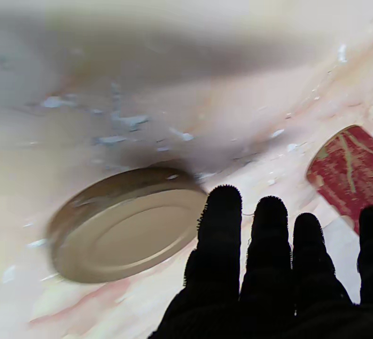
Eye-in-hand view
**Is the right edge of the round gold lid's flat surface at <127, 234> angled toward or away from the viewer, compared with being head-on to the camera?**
Away

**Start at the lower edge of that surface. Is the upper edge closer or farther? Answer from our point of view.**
Closer

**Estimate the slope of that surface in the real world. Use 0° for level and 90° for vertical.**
2°

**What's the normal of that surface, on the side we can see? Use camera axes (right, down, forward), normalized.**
(0.39, 0.64, -0.67)

